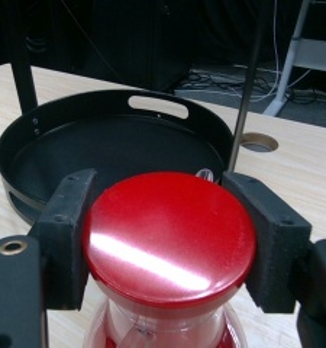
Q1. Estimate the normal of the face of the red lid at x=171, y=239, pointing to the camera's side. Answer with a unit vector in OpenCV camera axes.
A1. [0.05, -0.78, -0.63]

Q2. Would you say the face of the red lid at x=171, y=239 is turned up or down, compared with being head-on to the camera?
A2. Up

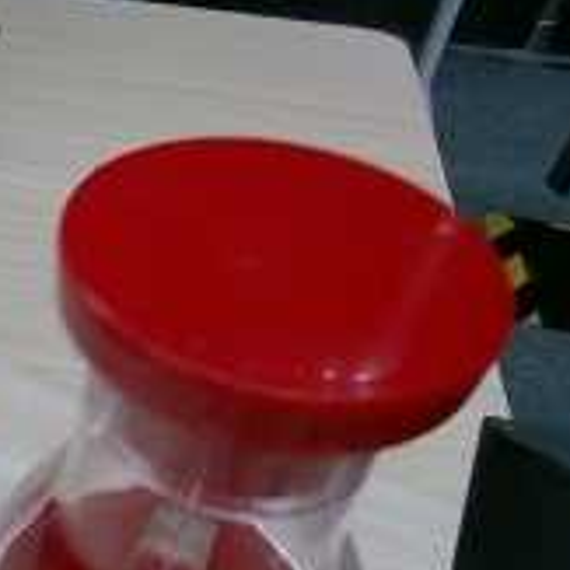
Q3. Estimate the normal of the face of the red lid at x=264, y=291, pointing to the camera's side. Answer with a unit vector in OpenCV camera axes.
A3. [0.23, -0.78, -0.58]

